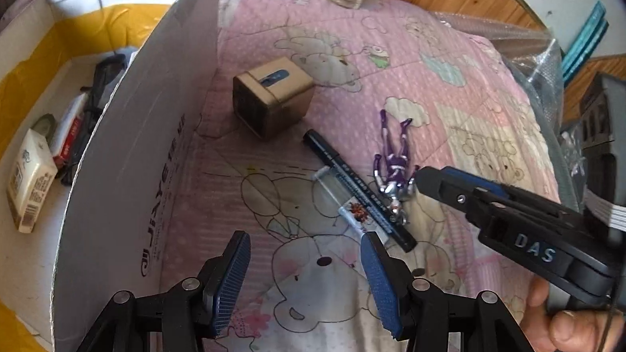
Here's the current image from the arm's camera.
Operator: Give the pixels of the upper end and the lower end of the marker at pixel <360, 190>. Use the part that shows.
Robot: <307, 131> and <411, 250>
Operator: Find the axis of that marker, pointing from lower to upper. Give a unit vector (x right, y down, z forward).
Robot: (-0.65, -0.74, 0.18)
